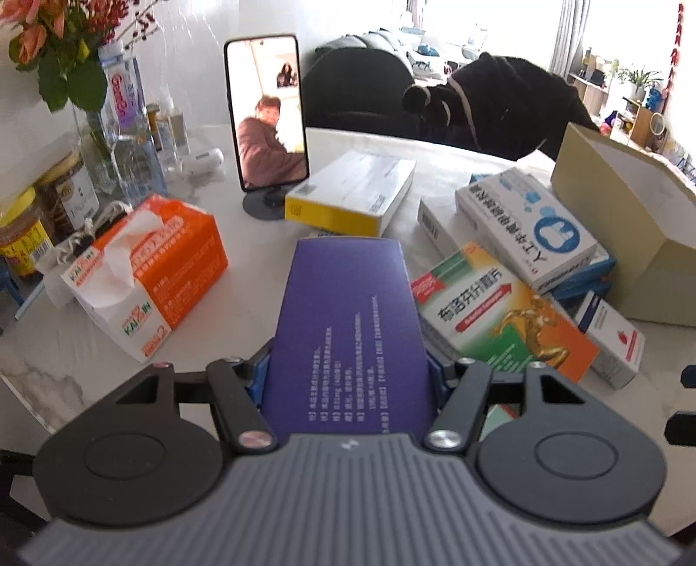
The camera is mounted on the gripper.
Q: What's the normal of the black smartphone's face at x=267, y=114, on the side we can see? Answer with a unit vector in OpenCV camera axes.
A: (0.42, 0.46, -0.78)
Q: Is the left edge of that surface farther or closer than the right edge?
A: Closer
